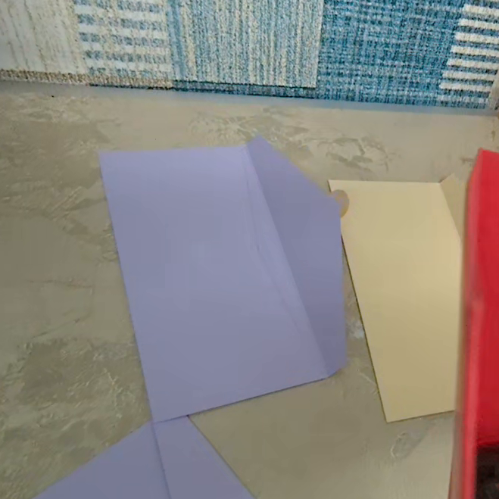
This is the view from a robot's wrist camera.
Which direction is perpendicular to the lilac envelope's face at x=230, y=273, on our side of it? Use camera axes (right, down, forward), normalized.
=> x=0.01, y=-0.63, z=-0.77
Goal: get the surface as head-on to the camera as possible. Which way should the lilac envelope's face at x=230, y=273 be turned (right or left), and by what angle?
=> Turn it 2° right.
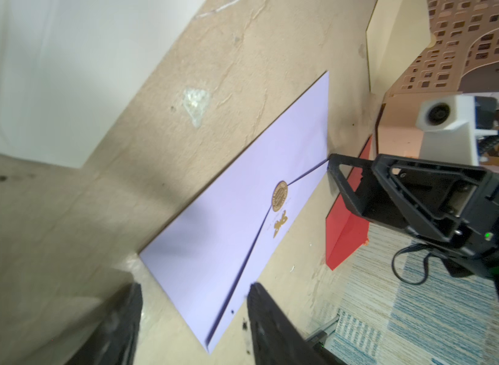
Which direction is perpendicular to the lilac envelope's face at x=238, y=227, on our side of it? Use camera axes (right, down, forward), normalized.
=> x=0.81, y=0.23, z=-0.53
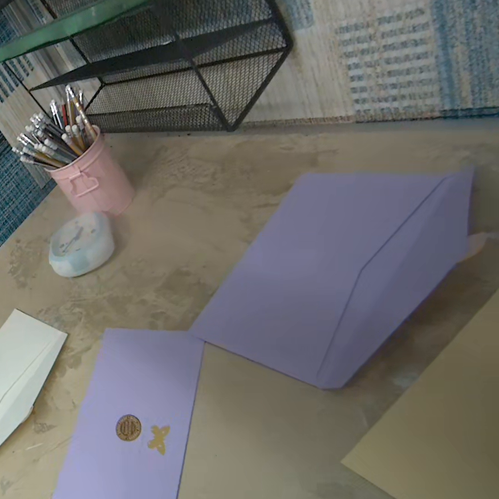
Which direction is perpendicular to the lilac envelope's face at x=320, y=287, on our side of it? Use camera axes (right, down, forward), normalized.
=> x=-0.26, y=-0.67, z=-0.70
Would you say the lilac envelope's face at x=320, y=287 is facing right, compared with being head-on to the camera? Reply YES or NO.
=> NO
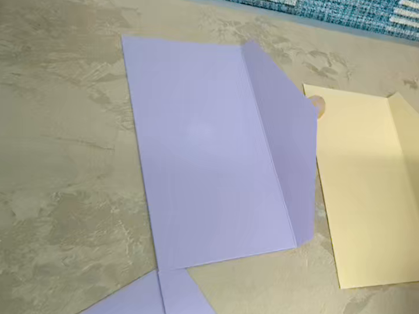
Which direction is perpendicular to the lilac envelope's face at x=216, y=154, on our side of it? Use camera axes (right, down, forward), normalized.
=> x=0.12, y=-0.56, z=-0.82
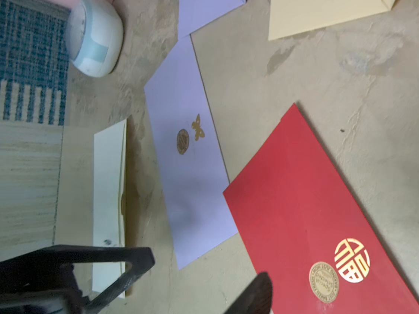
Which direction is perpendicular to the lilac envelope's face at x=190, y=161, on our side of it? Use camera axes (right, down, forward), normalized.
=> x=-0.85, y=-0.04, z=-0.52
